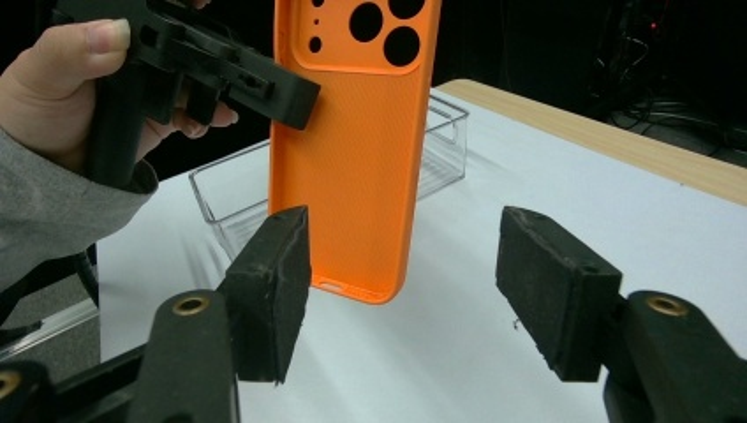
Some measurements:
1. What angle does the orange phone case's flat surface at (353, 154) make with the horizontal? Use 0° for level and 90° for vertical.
61 degrees
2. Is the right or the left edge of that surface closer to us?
the right edge
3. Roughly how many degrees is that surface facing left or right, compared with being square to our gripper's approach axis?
27 degrees left
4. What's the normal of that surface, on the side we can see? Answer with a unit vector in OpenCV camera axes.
(-0.44, 0.16, -0.88)
